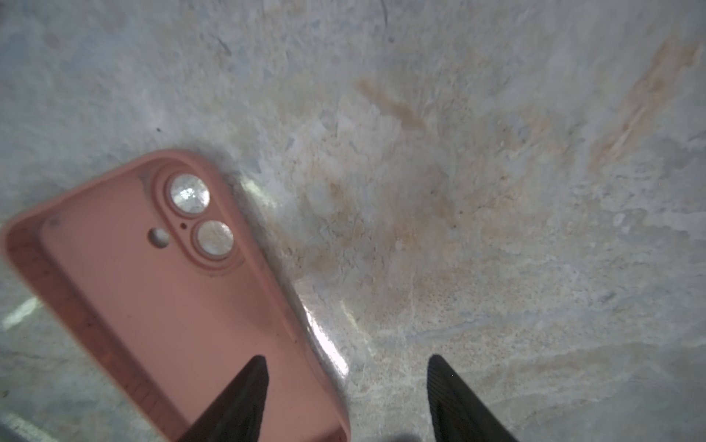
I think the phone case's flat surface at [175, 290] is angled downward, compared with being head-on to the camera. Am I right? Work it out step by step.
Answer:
Normal (right, down, forward): [0.13, 0.28, -0.95]
Result: Yes
